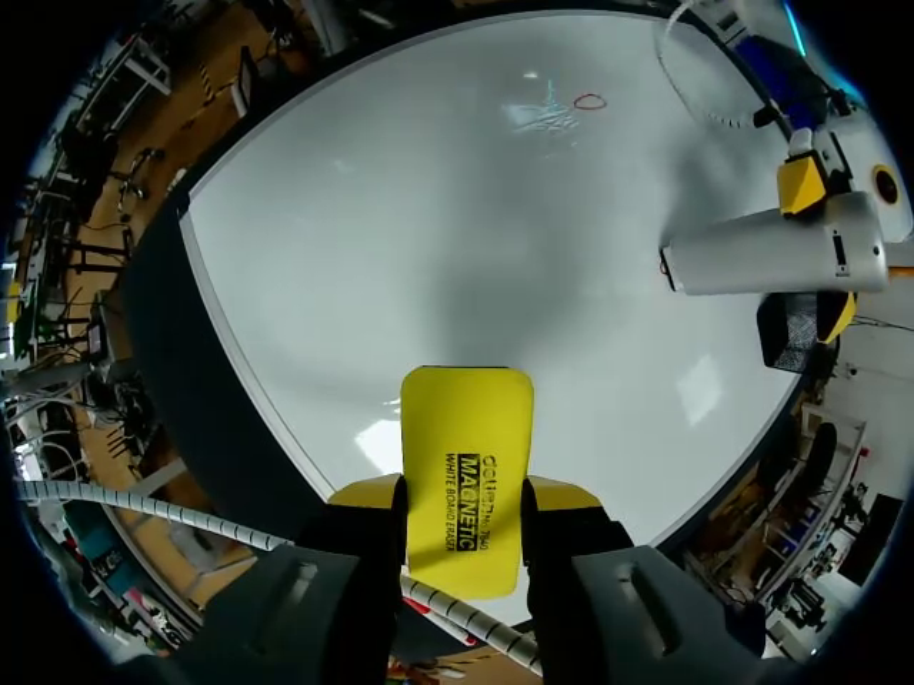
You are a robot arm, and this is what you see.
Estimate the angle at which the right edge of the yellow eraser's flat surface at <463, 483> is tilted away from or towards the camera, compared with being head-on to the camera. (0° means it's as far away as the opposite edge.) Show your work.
Normal (right, down, forward): x=-0.03, y=-0.04, z=-1.00
Result: 1° towards the camera.

